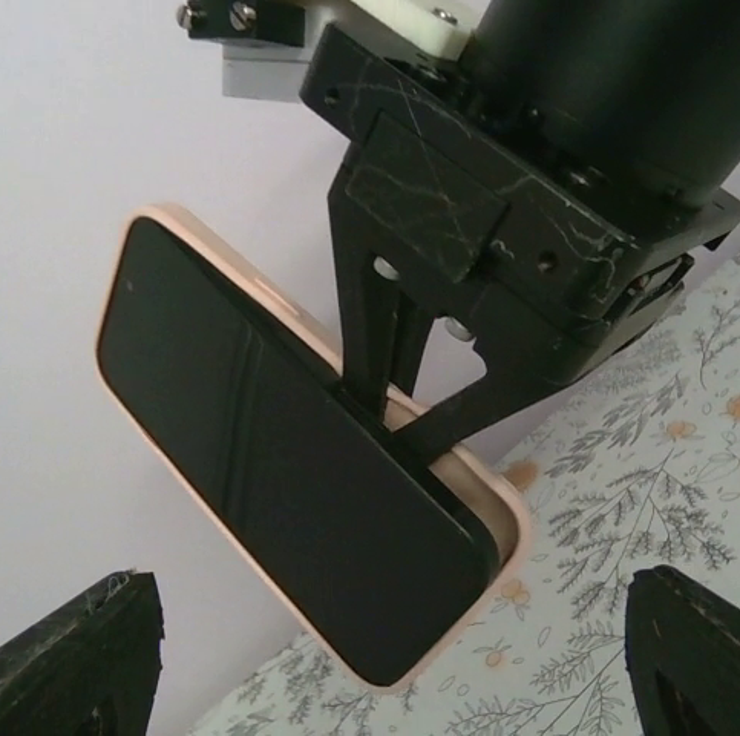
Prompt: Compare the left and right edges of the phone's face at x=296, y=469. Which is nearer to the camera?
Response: The right edge

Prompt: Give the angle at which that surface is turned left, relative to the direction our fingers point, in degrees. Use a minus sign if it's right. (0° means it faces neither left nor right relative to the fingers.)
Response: 33

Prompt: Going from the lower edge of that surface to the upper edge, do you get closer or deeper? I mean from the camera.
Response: Closer

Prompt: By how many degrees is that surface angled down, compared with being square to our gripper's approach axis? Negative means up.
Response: -8

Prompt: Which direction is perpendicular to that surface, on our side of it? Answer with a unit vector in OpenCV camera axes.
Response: x=-0.57, y=0.25, z=-0.79

